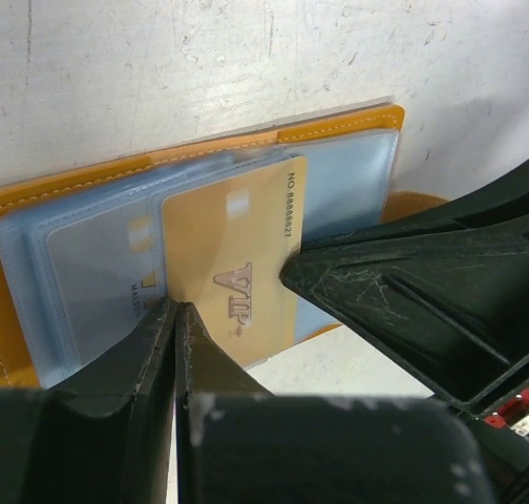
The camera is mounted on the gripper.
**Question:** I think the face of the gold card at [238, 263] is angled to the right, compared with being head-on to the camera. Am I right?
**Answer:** Yes

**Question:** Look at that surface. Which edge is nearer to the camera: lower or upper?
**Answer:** Upper

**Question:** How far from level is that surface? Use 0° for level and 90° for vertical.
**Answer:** 1 degree

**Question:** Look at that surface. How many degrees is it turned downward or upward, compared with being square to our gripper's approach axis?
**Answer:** 18 degrees up

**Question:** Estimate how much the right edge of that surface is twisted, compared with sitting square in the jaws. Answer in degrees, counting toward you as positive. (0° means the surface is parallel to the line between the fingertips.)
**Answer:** -29

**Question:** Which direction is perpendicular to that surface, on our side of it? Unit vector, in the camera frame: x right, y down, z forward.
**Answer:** (0.59, 0.47, -0.66)

